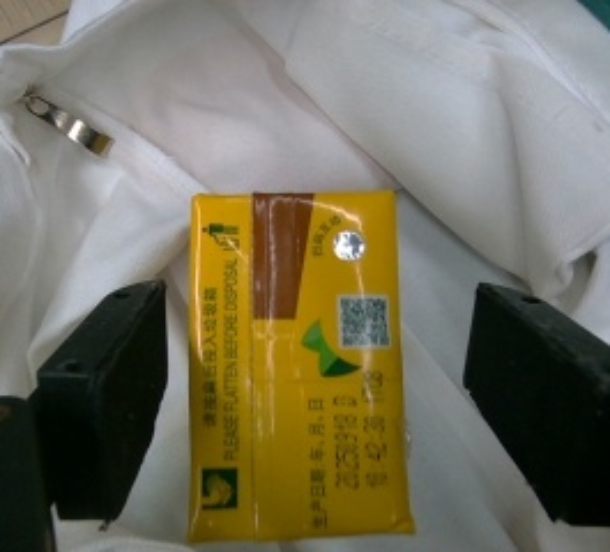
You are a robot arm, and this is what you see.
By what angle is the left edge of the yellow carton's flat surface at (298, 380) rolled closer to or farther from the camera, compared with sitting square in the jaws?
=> closer to the camera by 1 degree
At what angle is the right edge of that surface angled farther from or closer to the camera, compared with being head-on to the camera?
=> farther from the camera by 5 degrees
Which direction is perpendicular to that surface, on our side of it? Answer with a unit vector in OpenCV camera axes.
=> (0.10, -0.18, -0.98)
